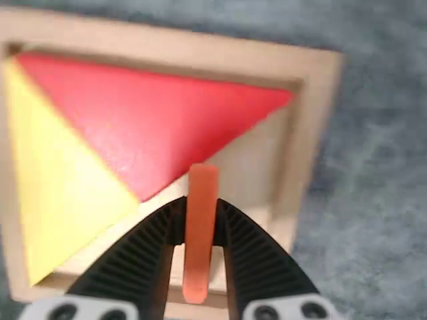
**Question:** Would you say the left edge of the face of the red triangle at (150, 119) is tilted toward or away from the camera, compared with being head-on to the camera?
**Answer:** away

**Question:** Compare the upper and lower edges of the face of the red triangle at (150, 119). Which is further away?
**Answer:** lower

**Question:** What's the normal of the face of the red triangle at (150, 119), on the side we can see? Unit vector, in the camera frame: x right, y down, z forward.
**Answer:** [-0.08, 0.30, -0.95]

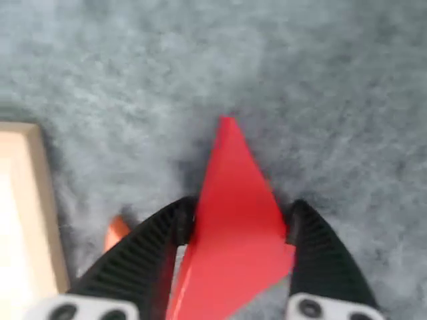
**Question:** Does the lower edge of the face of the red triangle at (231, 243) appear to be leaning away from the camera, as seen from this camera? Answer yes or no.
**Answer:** yes

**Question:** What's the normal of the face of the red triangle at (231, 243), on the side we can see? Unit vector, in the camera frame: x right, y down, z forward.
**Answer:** [0.04, 0.36, -0.93]

